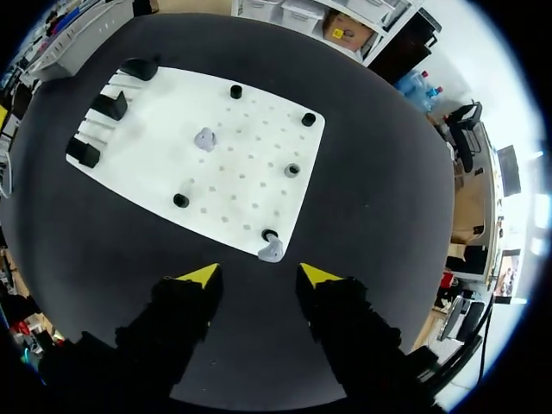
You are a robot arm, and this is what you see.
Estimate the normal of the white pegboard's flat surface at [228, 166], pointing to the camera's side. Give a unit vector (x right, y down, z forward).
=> (0.22, -0.07, -0.97)
